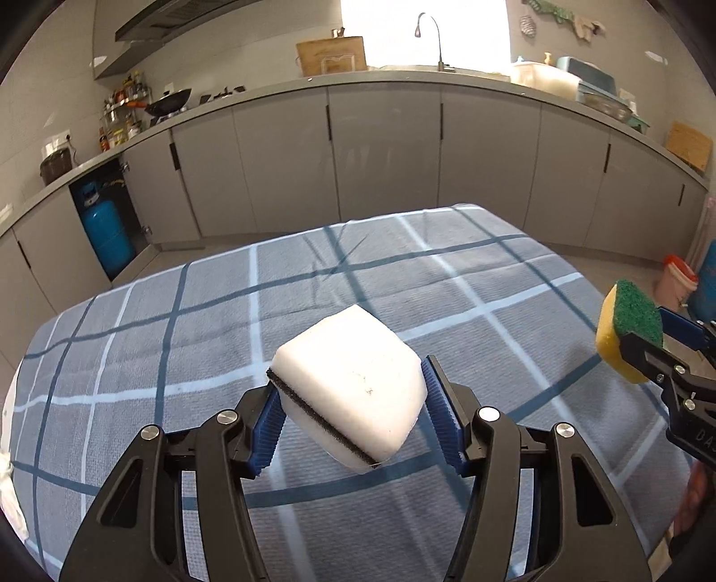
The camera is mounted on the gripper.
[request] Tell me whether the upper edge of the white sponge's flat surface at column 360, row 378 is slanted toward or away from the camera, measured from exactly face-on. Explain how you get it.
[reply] Normal (right, down, forward): [0.40, -0.72, -0.57]
Result: Away
